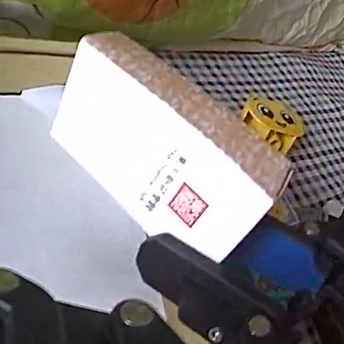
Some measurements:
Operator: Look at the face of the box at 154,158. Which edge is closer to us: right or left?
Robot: right
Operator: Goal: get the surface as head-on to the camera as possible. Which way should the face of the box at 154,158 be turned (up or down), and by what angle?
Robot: turn it 22° up
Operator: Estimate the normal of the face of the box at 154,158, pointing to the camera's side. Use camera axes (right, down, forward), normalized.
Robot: [-0.43, 0.36, -0.83]
